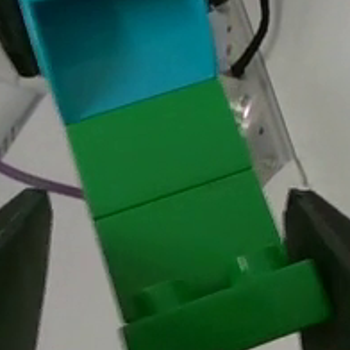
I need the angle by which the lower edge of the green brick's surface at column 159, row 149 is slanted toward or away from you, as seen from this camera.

Toward by 18°

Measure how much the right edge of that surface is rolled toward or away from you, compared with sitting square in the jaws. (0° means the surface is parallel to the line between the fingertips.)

Toward by 1°

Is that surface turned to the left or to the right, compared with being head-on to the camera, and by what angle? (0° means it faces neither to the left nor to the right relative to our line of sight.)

Left by 2°

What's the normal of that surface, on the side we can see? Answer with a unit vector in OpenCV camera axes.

x=-0.01, y=-0.28, z=-0.96

